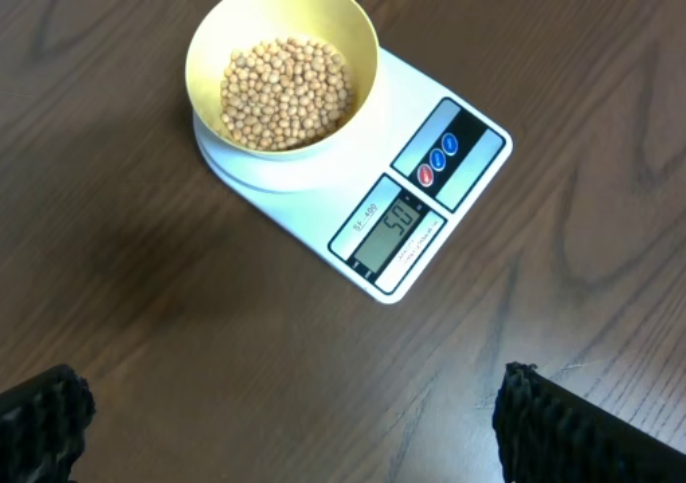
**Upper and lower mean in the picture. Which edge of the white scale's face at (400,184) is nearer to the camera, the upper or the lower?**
the lower edge

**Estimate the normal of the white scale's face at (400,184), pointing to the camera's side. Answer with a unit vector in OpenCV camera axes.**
[0.06, -0.15, -0.99]

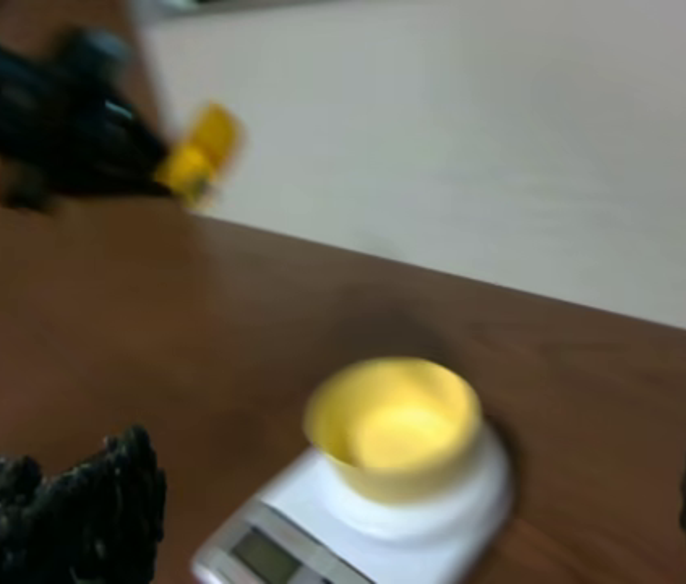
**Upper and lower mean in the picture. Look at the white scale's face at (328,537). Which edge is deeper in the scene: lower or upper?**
the upper edge

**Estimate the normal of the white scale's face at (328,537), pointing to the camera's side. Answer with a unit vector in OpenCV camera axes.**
[-0.25, -0.82, -0.52]

